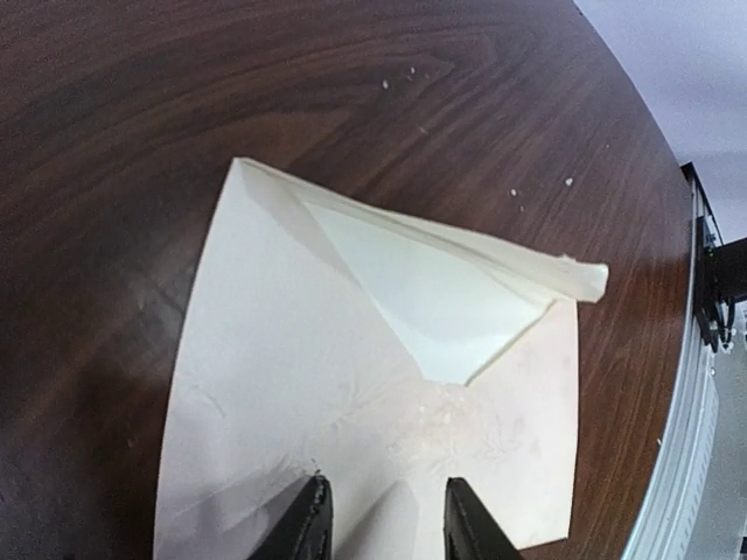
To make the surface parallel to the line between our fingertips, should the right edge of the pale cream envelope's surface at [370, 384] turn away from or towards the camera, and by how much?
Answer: turn it 31 degrees towards the camera
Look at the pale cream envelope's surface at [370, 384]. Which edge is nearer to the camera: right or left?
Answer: left
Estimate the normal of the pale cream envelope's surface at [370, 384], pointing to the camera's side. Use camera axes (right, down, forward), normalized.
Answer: x=0.48, y=-0.24, z=-0.84
